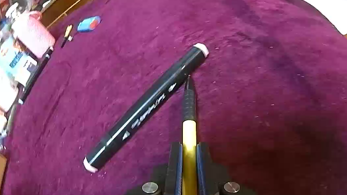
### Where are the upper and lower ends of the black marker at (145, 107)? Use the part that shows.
(206, 46) and (86, 169)

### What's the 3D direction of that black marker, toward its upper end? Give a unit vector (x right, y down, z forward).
[0.67, -0.70, 0.26]

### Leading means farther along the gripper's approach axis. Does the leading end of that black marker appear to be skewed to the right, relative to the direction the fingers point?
yes

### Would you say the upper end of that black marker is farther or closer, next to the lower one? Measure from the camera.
farther

